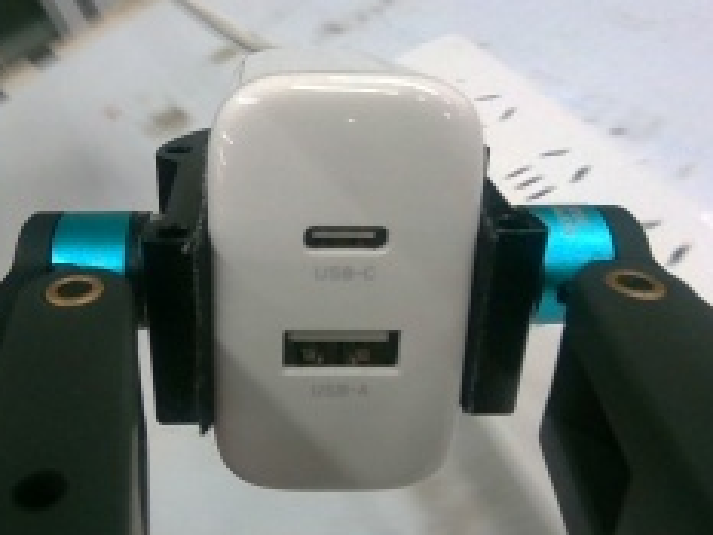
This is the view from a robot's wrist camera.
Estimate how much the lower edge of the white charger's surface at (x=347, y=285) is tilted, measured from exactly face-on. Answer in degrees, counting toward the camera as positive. -19
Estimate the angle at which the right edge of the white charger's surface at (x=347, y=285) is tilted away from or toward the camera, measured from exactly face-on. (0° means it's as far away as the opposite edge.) Away by 5°.
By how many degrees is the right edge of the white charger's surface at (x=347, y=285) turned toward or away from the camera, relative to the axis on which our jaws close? Toward by 3°.
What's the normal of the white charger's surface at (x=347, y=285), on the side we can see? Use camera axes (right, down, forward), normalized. x=0.09, y=0.30, z=-0.95
